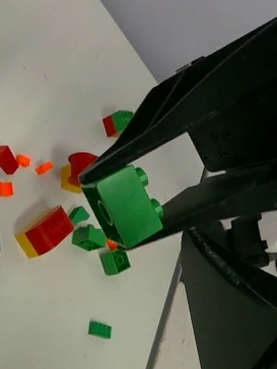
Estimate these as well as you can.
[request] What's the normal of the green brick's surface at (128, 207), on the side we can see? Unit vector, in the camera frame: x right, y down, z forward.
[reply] x=0.33, y=0.00, z=-0.94
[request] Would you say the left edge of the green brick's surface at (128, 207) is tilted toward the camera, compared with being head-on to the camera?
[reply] yes
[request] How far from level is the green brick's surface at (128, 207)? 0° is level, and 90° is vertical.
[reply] 37°
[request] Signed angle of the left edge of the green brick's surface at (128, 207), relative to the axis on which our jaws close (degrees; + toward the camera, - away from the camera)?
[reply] 15
